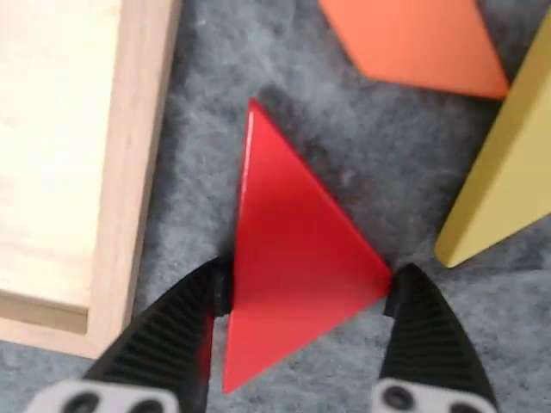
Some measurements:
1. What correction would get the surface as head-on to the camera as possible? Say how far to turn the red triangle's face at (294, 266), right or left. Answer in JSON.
{"turn": "left", "degrees": 6}
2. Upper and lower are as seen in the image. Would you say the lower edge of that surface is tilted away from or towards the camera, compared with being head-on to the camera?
away
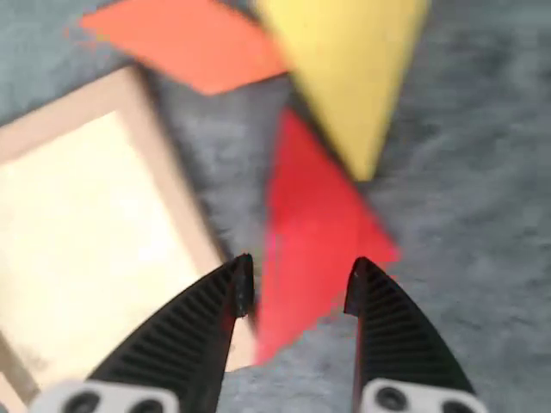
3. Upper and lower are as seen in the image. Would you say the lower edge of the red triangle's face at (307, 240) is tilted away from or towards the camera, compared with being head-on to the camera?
away
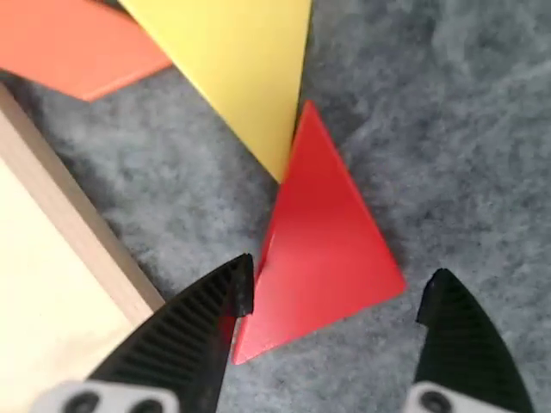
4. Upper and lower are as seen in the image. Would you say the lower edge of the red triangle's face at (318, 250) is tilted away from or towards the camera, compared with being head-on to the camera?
away
